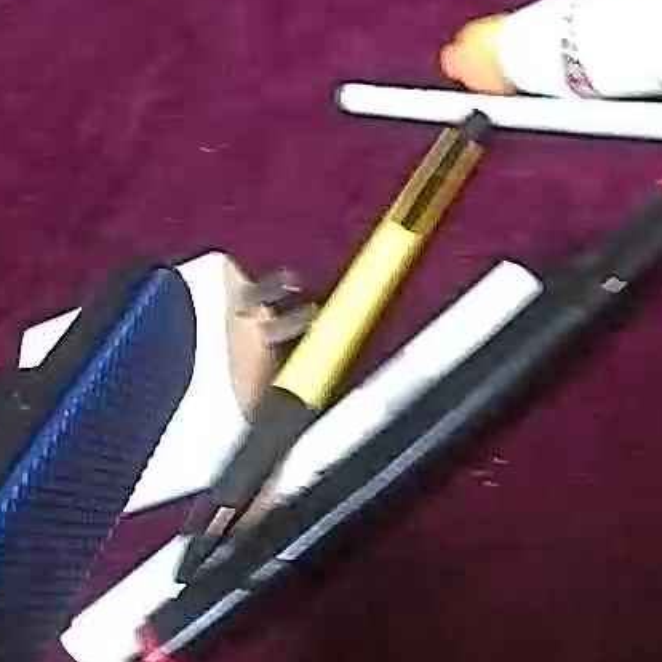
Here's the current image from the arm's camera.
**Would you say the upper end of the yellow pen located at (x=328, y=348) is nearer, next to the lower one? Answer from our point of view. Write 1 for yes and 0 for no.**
0

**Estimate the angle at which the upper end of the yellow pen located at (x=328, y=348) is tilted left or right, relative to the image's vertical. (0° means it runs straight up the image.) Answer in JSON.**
{"direction": "right", "degrees": 33}

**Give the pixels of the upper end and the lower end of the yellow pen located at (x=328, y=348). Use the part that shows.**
(x=479, y=113) and (x=180, y=581)

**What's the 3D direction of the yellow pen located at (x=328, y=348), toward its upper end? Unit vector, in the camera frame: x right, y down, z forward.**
x=0.49, y=-0.75, z=0.44

